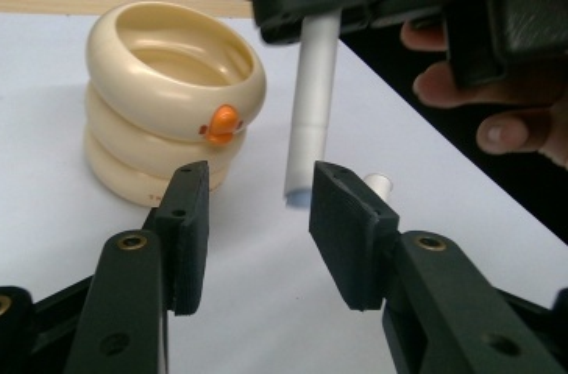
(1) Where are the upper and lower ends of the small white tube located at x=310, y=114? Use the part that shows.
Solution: x=326, y=9 and x=296, y=207
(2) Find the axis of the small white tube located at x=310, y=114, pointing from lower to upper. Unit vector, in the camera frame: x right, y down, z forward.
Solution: [0.15, -0.99, -0.07]
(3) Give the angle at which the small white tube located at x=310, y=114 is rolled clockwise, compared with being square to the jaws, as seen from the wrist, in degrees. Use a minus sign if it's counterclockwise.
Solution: 8
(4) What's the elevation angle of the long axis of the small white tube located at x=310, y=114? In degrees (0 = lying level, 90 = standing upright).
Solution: 44°
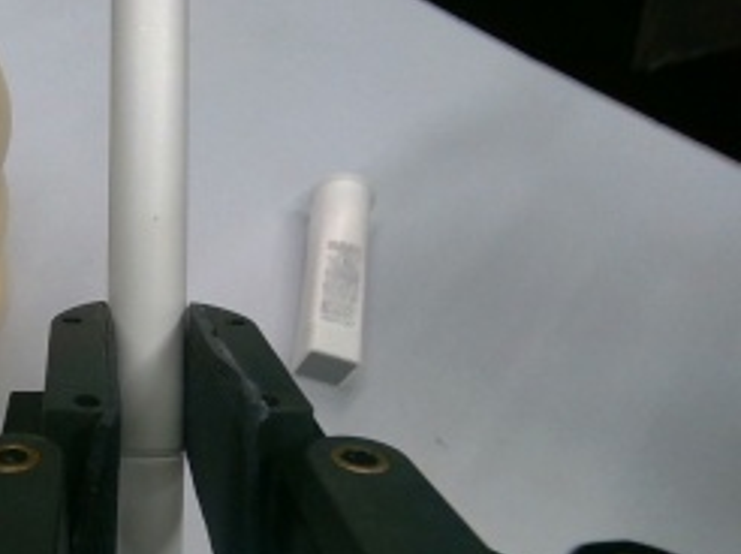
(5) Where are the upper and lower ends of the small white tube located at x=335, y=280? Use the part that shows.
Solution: x=345, y=173 and x=325, y=383
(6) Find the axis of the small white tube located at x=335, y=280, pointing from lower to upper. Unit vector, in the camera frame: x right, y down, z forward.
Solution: [0.03, -0.76, 0.64]
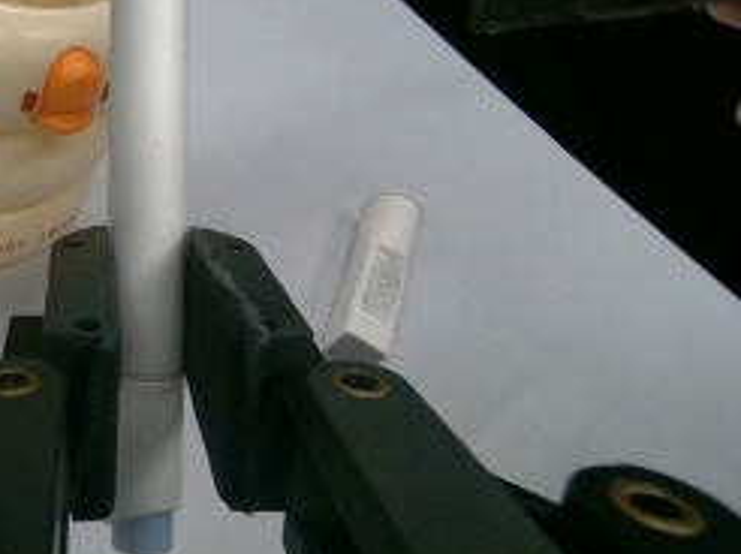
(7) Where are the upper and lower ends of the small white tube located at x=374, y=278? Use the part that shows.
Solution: x=395, y=193 and x=354, y=363
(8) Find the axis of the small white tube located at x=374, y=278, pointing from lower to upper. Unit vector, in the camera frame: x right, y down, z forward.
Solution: [0.16, -0.68, 0.71]
